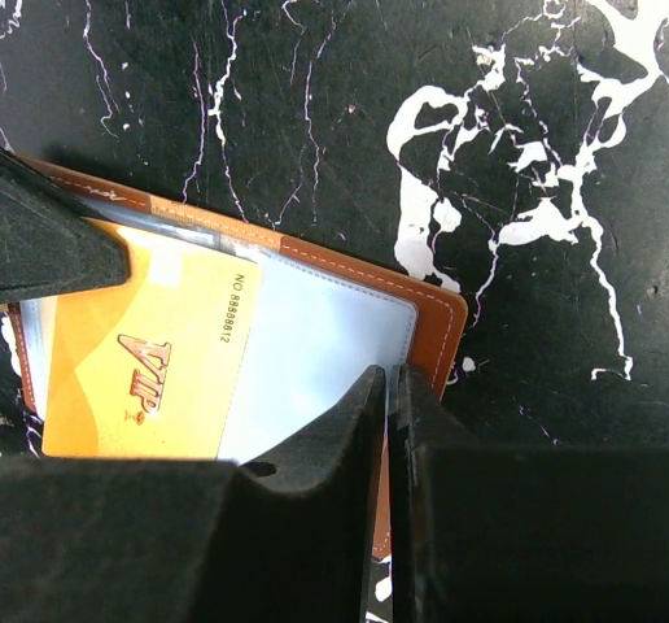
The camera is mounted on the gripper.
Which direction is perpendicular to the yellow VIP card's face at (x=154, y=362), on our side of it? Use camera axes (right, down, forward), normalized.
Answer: [-0.11, 0.39, -0.91]
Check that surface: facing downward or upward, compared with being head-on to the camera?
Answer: Down
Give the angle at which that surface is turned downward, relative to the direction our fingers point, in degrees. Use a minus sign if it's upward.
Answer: -27
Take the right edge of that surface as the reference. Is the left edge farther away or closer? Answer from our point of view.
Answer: Farther away
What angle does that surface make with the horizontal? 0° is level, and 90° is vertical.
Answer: 19°
